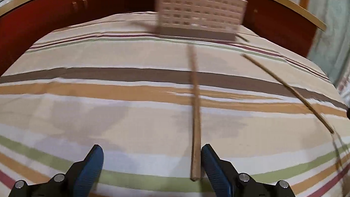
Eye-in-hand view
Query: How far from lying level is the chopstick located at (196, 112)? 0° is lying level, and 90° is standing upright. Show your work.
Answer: Ends: upper (191, 43); lower (195, 181)
Axis, lower to upper (right, down, forward): x=0.07, y=-0.69, z=0.72
Up: x=0.11, y=-0.71, z=-0.70
Result: 0 deg
